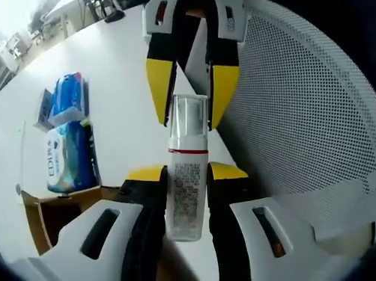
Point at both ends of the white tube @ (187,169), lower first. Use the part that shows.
(182,240) and (191,95)
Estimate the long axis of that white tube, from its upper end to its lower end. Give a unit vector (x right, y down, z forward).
[-0.05, 1.00, -0.04]
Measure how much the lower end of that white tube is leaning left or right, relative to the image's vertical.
3 deg left.
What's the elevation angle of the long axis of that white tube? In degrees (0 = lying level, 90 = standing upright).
16 deg.
